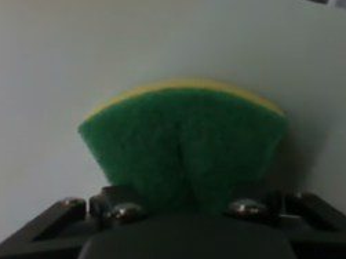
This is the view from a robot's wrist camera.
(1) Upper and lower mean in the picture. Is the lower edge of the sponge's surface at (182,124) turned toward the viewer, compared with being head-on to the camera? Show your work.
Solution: Normal (right, down, forward): x=-0.02, y=-0.41, z=-0.91
Result: Yes.
